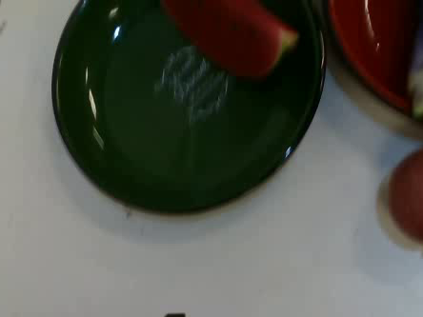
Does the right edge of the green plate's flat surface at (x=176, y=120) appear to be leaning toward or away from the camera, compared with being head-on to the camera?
Toward the camera

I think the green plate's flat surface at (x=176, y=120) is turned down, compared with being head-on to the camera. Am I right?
Nope

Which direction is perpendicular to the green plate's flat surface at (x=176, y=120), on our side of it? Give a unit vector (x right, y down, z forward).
x=-0.23, y=-0.23, z=-0.94

